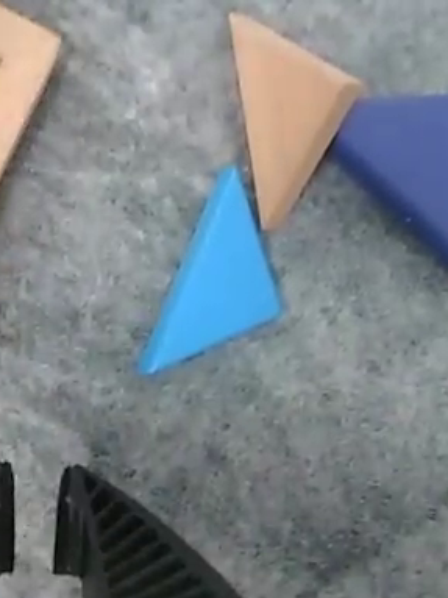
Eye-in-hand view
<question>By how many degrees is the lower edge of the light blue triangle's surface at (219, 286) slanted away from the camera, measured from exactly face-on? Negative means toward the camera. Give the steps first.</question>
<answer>Normal (right, down, forward): (0.37, -0.02, -0.93)
Result: -2</answer>
